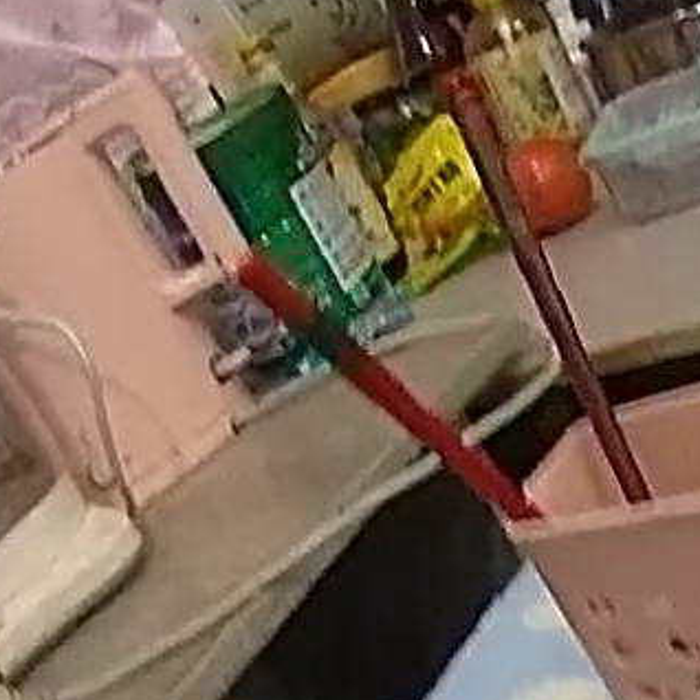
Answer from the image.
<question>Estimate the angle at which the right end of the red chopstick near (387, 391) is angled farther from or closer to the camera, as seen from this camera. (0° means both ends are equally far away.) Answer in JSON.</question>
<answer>{"direction": "farther", "degrees": 21}</answer>
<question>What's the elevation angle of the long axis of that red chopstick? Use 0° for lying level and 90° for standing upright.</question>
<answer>71 degrees</answer>
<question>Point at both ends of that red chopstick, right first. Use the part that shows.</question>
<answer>(538, 523) and (238, 260)</answer>
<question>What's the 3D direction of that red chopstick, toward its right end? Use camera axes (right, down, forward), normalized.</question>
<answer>(0.72, 0.63, 0.31)</answer>
